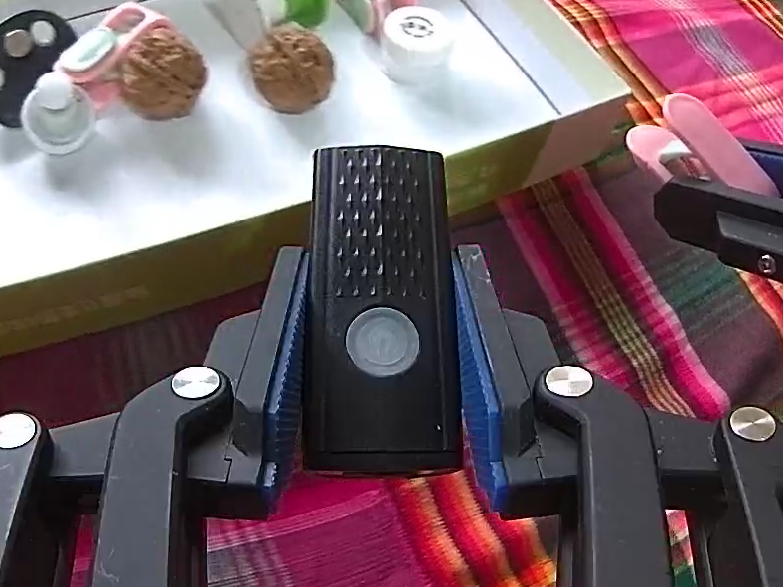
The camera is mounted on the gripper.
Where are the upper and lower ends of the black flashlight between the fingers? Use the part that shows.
(x=382, y=146) and (x=375, y=476)
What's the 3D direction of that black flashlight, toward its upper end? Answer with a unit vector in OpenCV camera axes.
x=0.01, y=-0.96, z=0.30
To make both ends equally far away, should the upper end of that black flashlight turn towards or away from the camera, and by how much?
Turn it towards the camera by 17°.
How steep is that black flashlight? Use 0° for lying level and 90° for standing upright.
9°.
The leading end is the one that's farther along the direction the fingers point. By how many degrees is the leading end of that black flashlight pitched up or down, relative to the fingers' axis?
Up by 40°.
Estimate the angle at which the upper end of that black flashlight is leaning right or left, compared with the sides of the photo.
Right by 1°.
